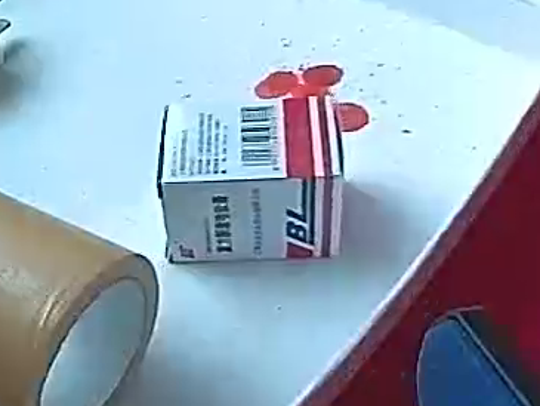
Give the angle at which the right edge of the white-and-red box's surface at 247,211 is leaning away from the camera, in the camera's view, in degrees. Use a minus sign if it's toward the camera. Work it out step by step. Normal (right, down, forward): x=0.04, y=0.71, z=-0.71
Result: 2
